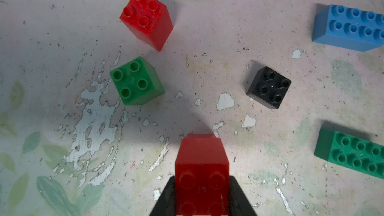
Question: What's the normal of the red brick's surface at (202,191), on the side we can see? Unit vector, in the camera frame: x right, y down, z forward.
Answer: x=-0.06, y=0.04, z=-1.00

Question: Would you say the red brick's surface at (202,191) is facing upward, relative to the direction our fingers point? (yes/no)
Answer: Yes.

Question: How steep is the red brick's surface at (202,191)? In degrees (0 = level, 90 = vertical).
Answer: 0°.

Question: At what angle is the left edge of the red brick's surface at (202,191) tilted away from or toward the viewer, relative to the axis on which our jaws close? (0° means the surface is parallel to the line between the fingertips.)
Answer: Toward by 1°.

